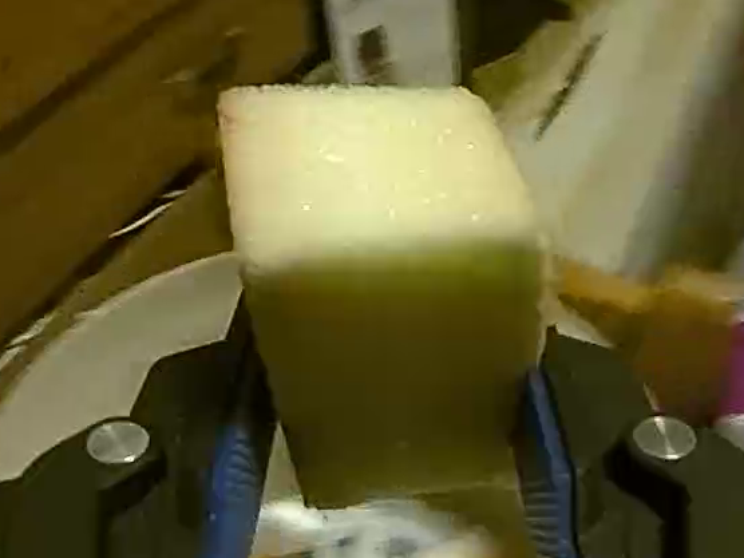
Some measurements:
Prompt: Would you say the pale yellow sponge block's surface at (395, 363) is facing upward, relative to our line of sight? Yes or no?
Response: no

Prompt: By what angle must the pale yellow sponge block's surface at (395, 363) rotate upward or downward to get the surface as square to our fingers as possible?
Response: turn it 13 deg upward

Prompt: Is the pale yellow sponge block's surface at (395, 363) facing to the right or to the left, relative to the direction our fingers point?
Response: to the right

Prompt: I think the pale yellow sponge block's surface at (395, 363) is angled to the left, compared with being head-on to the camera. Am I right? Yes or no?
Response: no

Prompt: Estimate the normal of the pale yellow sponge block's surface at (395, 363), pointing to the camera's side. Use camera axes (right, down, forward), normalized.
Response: x=0.15, y=0.65, z=-0.74

